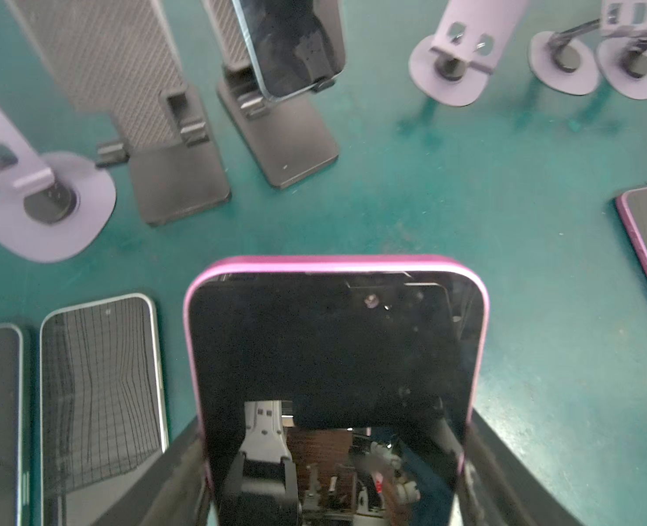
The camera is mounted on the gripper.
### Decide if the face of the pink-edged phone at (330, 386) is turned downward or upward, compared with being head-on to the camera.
downward

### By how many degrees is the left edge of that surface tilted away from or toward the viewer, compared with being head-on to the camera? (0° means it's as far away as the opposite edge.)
toward the viewer by 3 deg

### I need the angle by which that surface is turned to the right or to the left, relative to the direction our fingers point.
to the right by 1 deg

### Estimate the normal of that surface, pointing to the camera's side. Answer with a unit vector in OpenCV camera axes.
(0.02, 0.28, -0.96)

